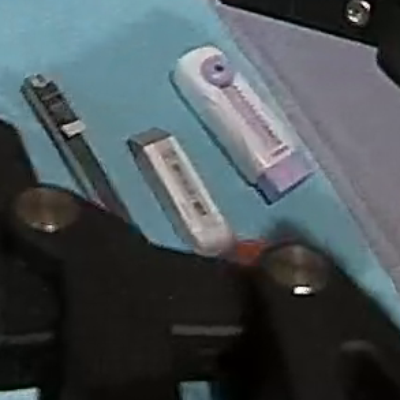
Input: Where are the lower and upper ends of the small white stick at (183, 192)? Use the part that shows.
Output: (223, 255) and (142, 130)
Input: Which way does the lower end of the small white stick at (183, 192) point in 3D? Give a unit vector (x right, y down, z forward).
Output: (0.55, 0.80, -0.24)
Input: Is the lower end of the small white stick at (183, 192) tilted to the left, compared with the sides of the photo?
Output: No.
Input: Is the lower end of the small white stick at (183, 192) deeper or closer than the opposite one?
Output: Closer.
